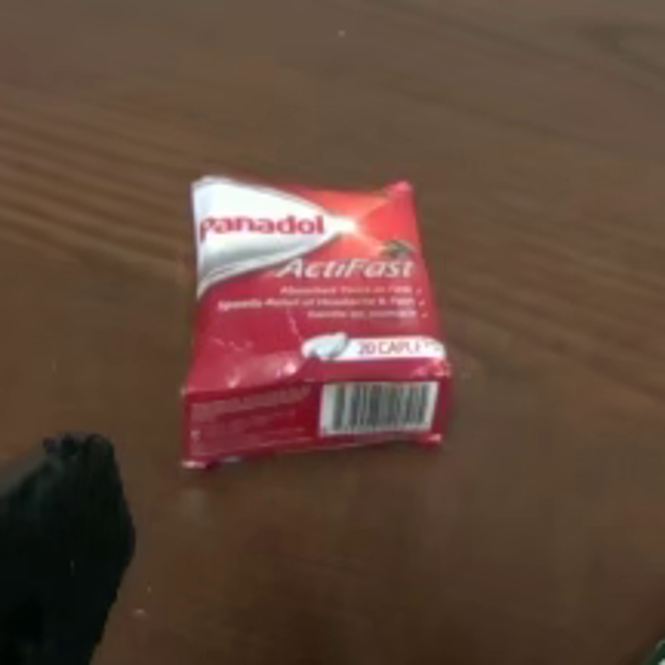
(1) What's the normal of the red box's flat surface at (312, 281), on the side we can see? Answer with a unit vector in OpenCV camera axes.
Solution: x=0.08, y=-0.68, z=-0.73
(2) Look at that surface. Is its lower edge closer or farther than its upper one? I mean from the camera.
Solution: Closer.
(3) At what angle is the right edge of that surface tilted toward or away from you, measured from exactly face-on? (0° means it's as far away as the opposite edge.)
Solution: 6 degrees away from me.
